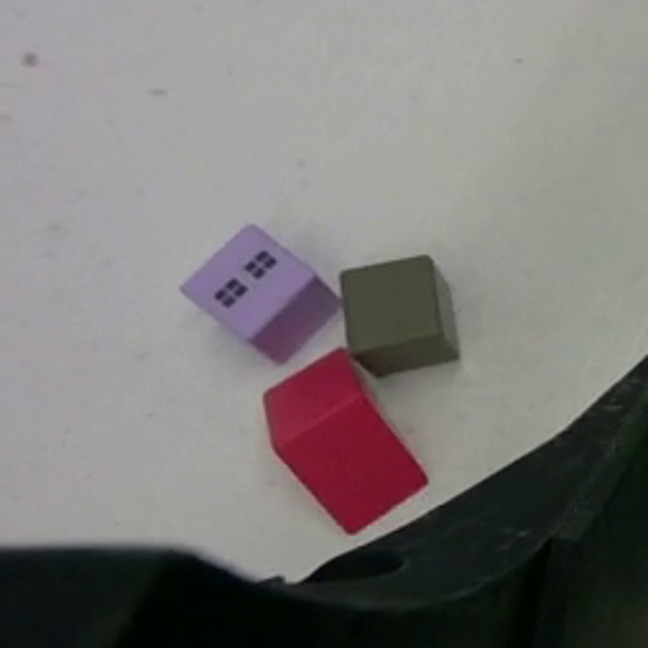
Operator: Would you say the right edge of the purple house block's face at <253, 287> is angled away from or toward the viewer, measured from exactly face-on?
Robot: Toward the viewer
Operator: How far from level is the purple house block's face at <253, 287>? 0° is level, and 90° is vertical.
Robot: 0°
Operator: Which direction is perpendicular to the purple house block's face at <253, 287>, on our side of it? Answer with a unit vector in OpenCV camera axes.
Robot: x=-0.31, y=-0.31, z=-0.90
